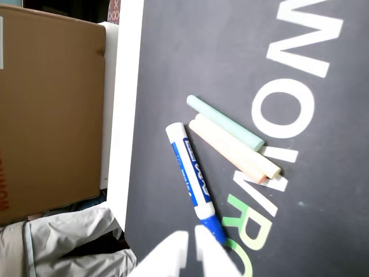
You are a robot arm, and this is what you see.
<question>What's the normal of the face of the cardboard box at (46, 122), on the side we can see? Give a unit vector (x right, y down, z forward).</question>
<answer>x=0.56, y=0.35, z=-0.75</answer>
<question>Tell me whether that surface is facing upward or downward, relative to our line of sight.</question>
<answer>downward</answer>
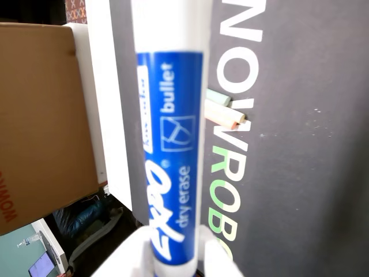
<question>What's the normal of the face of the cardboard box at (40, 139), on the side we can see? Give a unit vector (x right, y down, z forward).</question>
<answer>x=0.68, y=0.27, z=-0.68</answer>
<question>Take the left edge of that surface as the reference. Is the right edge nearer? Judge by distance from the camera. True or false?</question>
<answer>false</answer>
